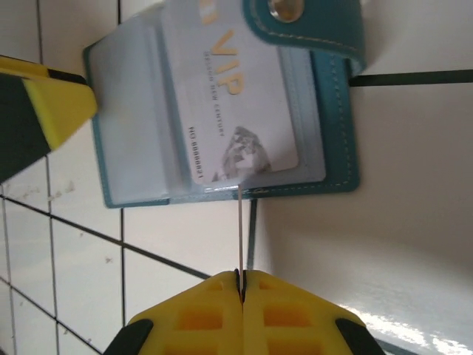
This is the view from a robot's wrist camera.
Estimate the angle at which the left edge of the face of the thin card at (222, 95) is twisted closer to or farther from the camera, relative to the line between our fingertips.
farther by 29 degrees
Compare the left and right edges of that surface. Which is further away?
left
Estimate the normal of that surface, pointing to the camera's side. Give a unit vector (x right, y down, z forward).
x=-0.50, y=0.15, z=-0.86
